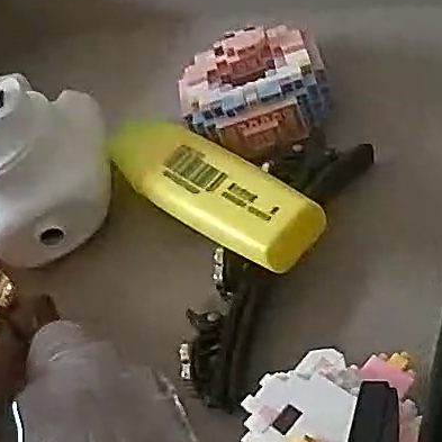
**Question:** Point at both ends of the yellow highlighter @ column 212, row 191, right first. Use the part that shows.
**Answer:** column 311, row 252 and column 115, row 128

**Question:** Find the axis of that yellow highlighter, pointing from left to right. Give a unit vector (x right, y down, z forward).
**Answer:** x=0.57, y=0.37, z=-0.74

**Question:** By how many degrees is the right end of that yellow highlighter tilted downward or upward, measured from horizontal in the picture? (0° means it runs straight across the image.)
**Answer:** downward by 32°

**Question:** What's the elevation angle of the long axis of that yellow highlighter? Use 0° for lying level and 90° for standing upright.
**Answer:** 4°

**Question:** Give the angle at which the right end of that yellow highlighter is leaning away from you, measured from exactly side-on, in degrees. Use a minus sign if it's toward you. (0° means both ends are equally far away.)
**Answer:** -51

